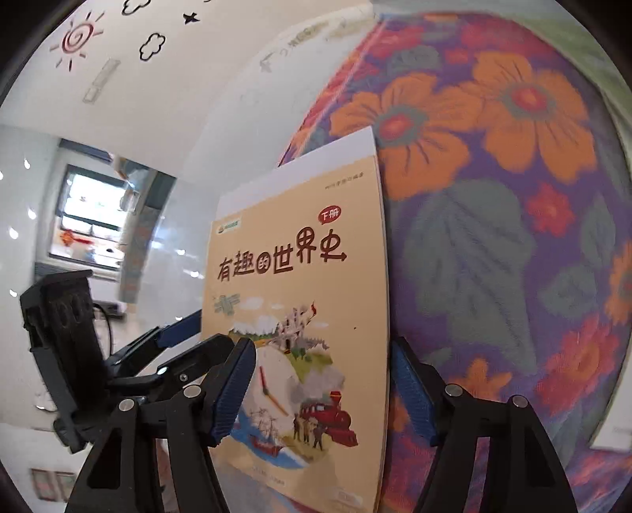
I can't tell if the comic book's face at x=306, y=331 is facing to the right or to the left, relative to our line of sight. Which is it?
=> Left.
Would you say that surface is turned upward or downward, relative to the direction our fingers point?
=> Up.
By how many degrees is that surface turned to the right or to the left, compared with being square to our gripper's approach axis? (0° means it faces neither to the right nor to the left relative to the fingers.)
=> Left by 36°.
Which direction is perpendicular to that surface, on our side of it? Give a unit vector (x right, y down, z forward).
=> (-0.55, -0.25, -0.79)
